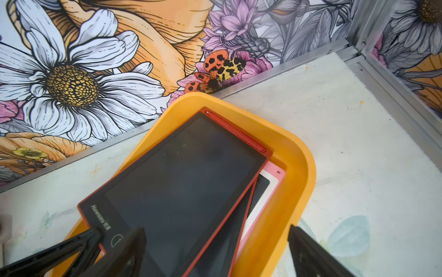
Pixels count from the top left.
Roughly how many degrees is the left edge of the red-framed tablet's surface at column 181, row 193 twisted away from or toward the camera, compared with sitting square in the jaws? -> 0°.
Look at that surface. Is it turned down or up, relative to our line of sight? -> Up.
